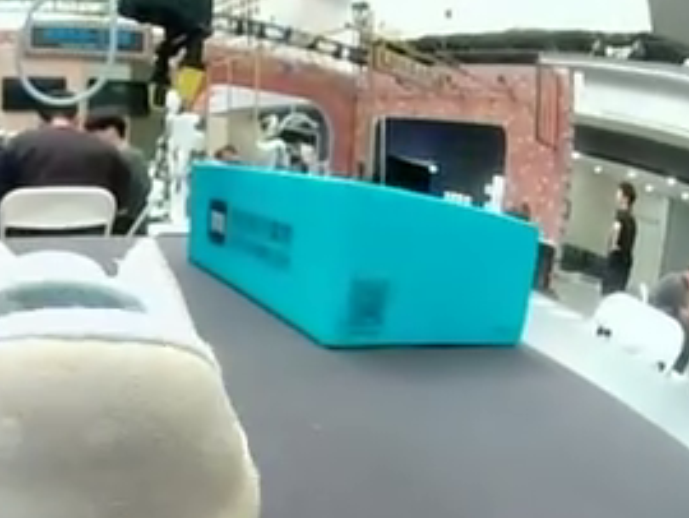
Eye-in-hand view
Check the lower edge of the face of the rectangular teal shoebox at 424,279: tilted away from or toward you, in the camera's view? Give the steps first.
Normal (right, down, forward): [0.58, 0.20, -0.79]
Result: away from me
